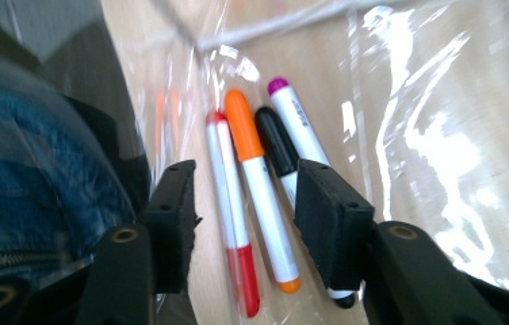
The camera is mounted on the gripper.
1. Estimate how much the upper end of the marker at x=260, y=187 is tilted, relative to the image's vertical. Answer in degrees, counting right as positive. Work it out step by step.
Ends: upper x=231, y=90; lower x=292, y=293
Result: -17
